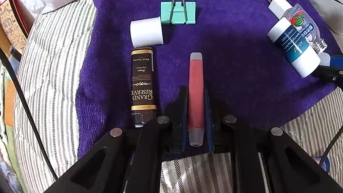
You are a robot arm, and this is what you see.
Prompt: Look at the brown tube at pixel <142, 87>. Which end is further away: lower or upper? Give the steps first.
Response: Ends: upper <142, 47>; lower <145, 127>
Axis, lower to upper (right, down, forward): (-0.10, -0.97, 0.23)
Result: Upper.

